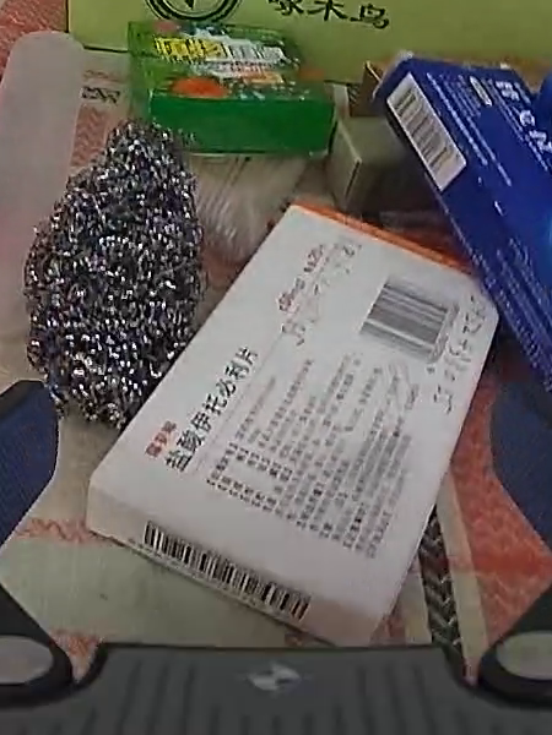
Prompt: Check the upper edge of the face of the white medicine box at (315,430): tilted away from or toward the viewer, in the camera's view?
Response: away from the viewer

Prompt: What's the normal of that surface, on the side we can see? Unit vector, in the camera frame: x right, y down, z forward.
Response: [0.18, -0.65, -0.74]

